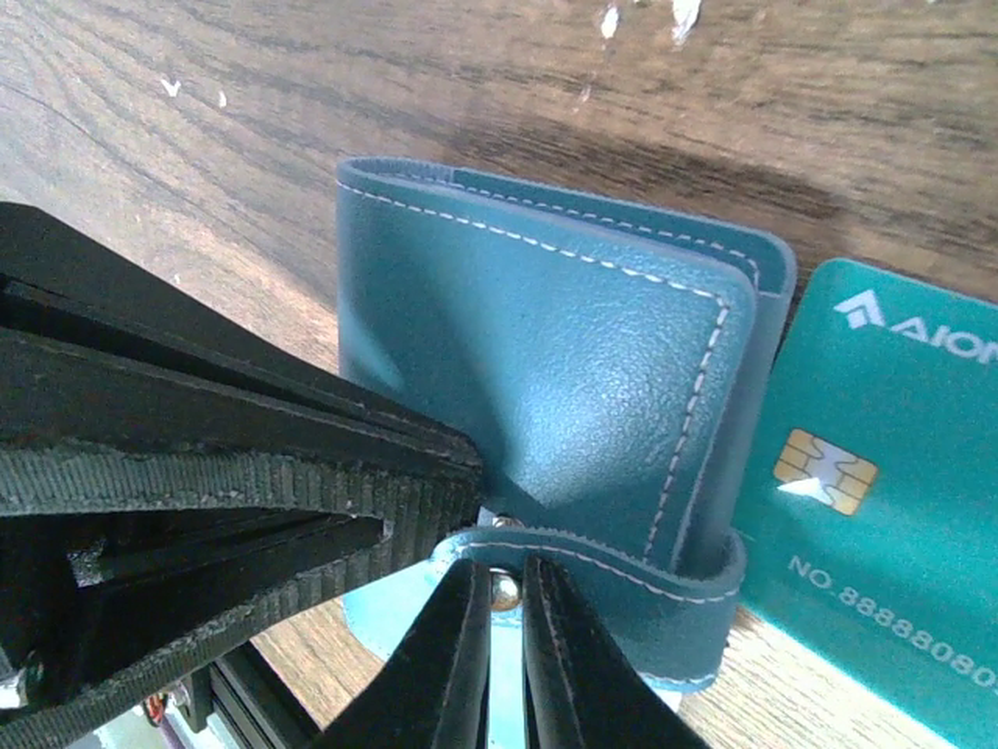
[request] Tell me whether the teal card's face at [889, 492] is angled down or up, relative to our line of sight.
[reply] Down
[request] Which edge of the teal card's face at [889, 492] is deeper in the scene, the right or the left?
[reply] The left edge
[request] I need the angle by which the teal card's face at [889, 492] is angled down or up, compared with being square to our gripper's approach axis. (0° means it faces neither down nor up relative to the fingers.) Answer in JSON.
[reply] {"direction": "up", "degrees": 4}
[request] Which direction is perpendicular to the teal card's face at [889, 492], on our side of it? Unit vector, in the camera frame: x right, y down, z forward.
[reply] [-0.66, 0.27, -0.70]
